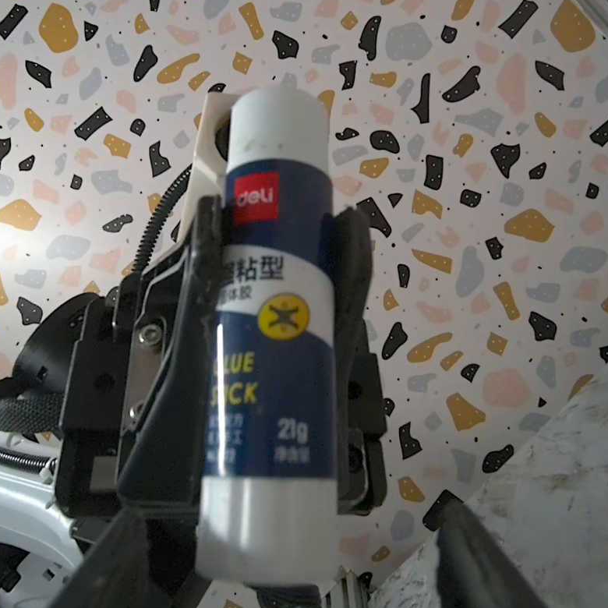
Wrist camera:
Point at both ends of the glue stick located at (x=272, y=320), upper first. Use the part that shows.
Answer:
(x=276, y=88) and (x=268, y=584)
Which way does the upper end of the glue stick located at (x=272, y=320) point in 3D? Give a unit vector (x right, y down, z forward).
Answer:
[0.00, -0.98, 0.20]
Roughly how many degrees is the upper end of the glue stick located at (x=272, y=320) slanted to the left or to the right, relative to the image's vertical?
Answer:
1 degree right
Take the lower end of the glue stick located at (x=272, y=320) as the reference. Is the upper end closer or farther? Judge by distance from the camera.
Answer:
farther
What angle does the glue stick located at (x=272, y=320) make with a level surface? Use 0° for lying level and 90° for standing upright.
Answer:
44 degrees
